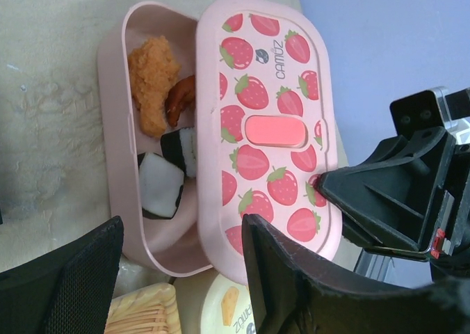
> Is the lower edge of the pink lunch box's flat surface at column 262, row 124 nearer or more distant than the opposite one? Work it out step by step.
Normal (right, down, forward): [0.43, -0.16, -0.89]
Result: Nearer
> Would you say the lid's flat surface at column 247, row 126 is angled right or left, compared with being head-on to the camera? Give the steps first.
Normal (right, down, forward): [0.44, -0.16, -0.88]
Result: Right
